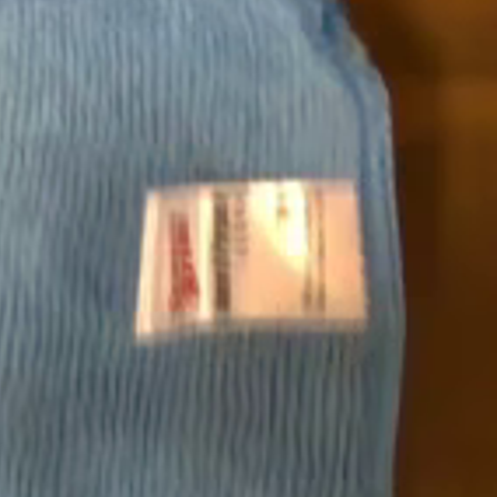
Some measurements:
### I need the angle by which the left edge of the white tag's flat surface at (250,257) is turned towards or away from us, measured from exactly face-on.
8 degrees away from us.

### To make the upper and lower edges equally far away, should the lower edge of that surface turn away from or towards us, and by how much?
Turn it 9 degrees away from us.

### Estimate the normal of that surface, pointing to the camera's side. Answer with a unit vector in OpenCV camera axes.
x=-0.14, y=-0.16, z=-0.98

